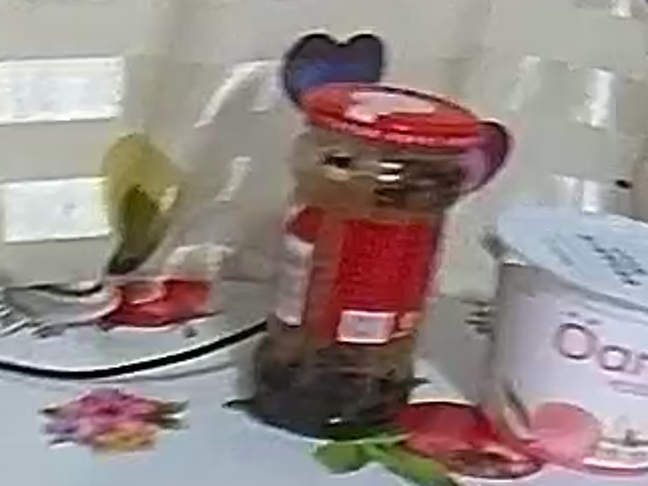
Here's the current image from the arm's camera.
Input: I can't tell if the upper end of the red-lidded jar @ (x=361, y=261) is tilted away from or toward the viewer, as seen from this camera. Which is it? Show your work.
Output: Ends: upper (x=406, y=88); lower (x=320, y=436)
Axis, lower to upper (right, down, forward): (0.17, -0.92, -0.34)
Result: toward the viewer
